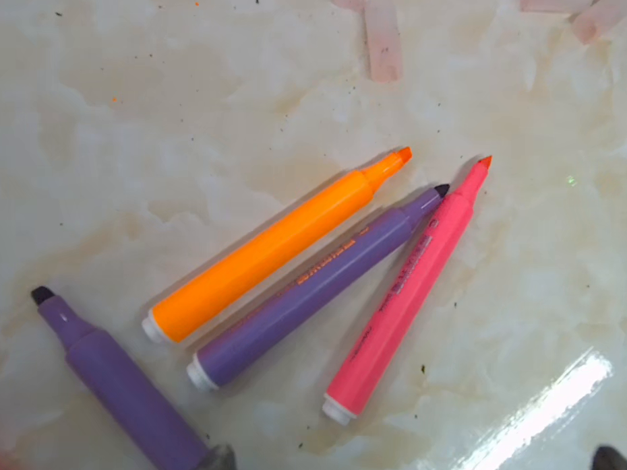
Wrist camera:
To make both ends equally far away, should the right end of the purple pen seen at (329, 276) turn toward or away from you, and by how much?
Turn it 7° toward me
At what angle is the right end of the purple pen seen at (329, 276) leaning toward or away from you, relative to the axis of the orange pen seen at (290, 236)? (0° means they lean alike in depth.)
0°
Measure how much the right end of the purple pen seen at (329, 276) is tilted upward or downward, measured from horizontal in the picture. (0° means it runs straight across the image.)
38° up
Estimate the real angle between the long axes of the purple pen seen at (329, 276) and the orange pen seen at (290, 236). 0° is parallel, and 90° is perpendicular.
1°
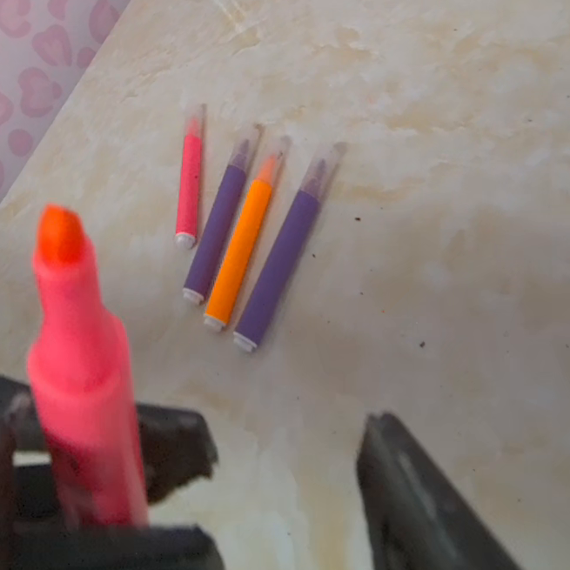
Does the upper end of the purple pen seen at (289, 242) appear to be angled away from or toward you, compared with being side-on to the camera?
Away
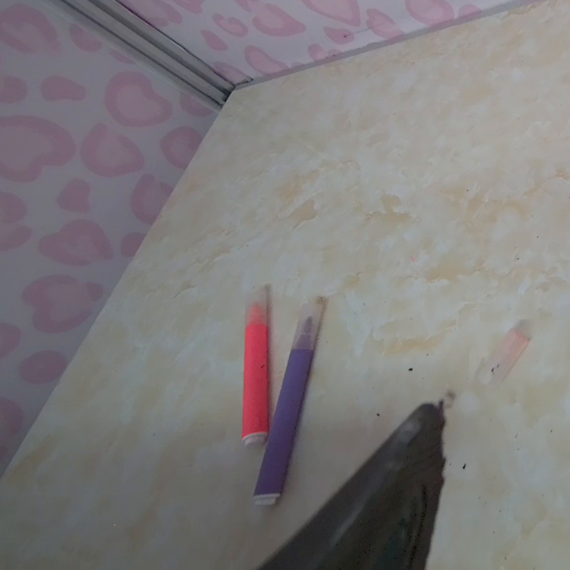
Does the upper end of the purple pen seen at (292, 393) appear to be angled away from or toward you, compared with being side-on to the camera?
Away
